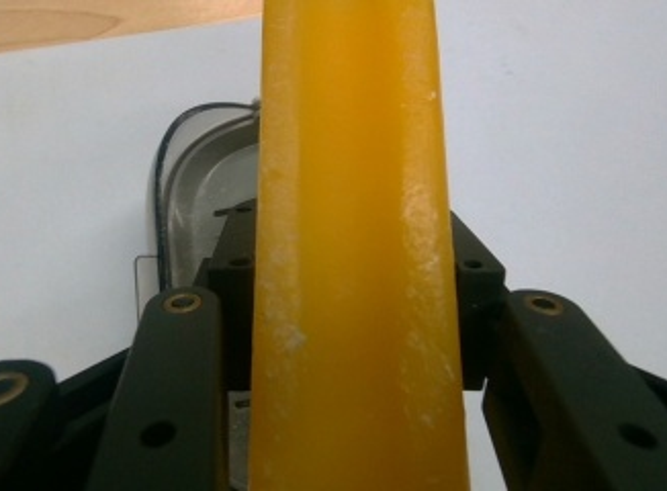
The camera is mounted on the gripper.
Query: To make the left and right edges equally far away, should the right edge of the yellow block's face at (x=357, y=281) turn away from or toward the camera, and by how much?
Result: Turn it 5 degrees toward the camera
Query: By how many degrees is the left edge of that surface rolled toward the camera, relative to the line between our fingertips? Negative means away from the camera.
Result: -1
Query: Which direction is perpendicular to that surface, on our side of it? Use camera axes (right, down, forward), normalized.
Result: x=0.04, y=-0.21, z=-0.98
